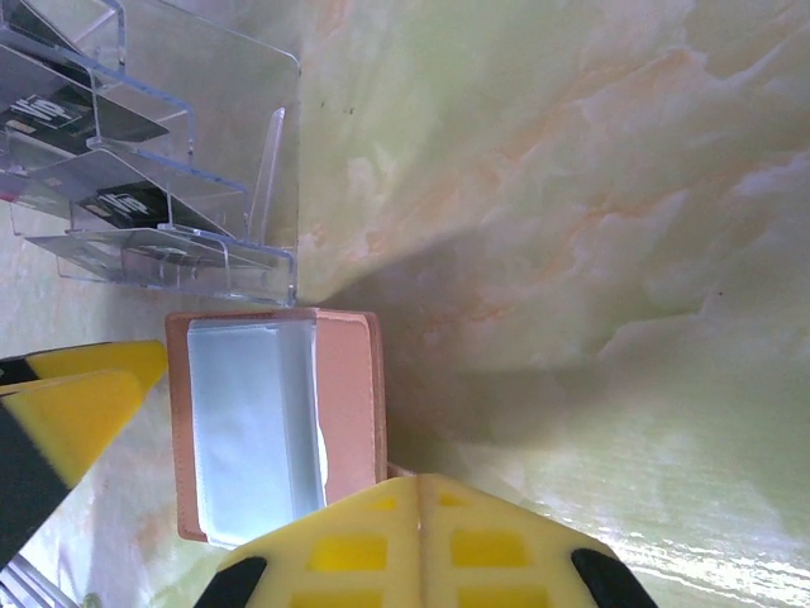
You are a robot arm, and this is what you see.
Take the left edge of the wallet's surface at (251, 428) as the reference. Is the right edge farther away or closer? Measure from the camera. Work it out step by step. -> Normal (right, down, forward): [-0.48, 0.10, -0.87]
Result: closer
